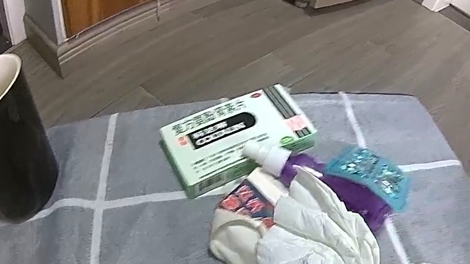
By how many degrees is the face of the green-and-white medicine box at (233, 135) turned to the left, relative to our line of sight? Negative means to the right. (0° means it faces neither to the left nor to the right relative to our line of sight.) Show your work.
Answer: Normal (right, down, forward): [0.04, -0.66, -0.75]
Result: -2
